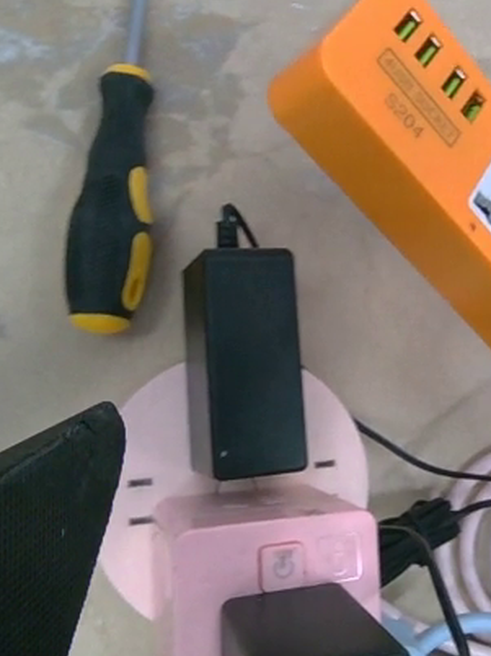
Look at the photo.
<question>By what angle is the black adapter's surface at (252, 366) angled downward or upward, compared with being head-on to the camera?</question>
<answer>Up by 2 degrees</answer>
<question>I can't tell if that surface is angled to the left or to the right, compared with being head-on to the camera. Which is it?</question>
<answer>Right</answer>
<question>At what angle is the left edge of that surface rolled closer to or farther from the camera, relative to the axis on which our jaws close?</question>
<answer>Closer by 21 degrees</answer>
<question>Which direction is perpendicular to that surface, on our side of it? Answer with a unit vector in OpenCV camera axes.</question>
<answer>x=0.19, y=-0.08, z=-0.98</answer>
